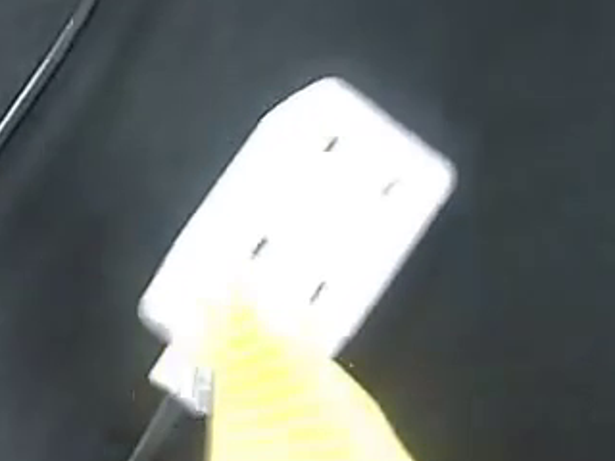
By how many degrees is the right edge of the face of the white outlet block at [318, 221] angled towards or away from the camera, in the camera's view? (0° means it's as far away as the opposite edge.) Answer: away from the camera by 16 degrees
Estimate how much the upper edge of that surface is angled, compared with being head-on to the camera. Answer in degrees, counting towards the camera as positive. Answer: -9
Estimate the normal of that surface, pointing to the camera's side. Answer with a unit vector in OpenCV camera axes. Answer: [0.26, -0.14, -0.96]
